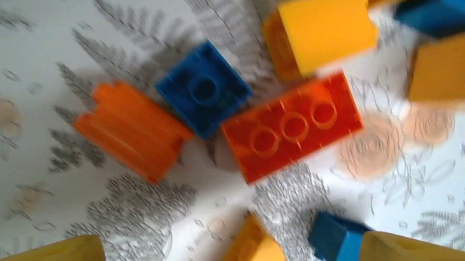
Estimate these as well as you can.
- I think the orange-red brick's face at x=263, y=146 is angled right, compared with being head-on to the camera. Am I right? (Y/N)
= Y
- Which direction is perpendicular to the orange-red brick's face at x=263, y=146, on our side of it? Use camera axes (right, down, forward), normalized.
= (0.15, -0.01, -0.99)
